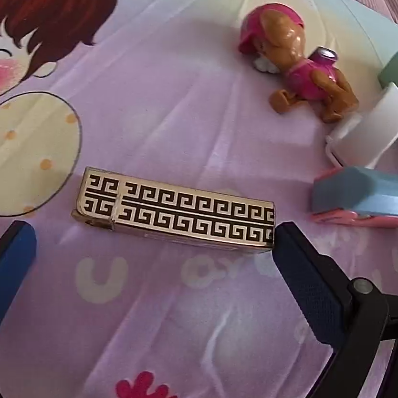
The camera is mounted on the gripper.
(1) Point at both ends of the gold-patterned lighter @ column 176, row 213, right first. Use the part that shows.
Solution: column 276, row 229 and column 77, row 192
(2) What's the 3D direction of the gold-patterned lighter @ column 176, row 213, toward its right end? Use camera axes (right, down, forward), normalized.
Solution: (0.97, 0.18, 0.15)
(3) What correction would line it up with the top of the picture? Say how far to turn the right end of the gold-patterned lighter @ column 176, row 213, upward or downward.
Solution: turn it 11° up
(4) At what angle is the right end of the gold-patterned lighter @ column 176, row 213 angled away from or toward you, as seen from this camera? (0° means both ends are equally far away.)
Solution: 5° away
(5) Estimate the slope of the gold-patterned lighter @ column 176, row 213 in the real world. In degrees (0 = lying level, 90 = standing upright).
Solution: 3°
